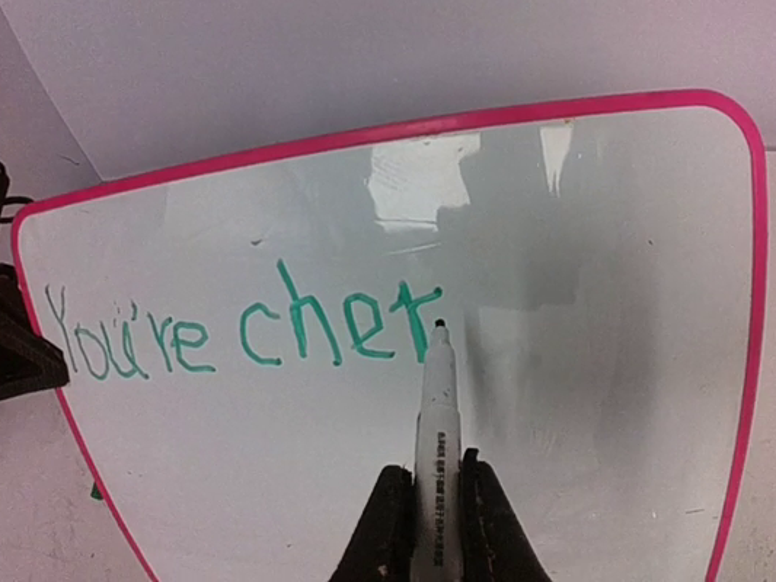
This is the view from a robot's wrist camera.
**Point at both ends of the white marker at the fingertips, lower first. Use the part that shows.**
436,581 and 441,320

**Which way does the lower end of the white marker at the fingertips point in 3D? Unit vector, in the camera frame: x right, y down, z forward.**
(-0.11, 0.41, -0.90)

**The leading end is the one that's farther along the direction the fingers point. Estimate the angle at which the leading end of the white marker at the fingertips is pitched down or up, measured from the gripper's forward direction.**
Down by 8 degrees.

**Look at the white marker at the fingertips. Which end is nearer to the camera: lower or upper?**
The lower end.

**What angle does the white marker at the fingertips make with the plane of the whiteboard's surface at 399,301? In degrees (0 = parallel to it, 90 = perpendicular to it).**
81 degrees.

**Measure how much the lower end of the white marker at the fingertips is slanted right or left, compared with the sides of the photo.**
Left by 1 degree.

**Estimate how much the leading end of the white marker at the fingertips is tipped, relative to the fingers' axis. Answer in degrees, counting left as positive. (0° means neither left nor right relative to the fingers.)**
-1

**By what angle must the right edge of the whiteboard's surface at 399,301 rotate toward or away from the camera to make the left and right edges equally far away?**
Turn it away from the camera by 13 degrees.

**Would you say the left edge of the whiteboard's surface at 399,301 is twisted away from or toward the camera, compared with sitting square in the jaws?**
Away from the camera.

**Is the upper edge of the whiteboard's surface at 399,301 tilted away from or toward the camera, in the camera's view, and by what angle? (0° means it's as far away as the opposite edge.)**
Toward the camera by 20 degrees.

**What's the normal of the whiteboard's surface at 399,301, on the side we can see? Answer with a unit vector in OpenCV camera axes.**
(-0.23, 0.31, -0.92)

